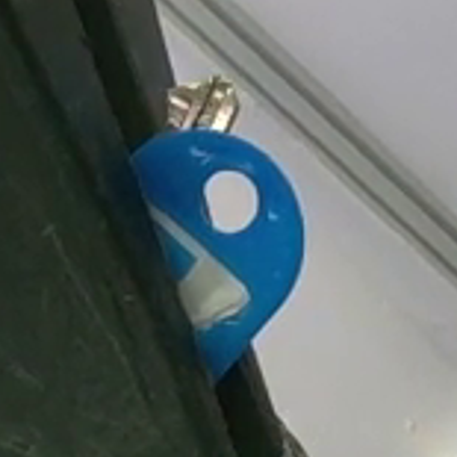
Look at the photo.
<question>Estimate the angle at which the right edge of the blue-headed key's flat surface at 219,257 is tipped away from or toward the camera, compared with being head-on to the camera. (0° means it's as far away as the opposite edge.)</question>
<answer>Away from the camera by 2°</answer>
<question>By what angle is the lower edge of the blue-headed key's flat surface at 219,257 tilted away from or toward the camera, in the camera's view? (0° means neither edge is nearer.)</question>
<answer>Away from the camera by 4°</answer>
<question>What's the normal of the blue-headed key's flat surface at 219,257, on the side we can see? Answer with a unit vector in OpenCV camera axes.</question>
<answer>(0.04, 0.04, -1.00)</answer>
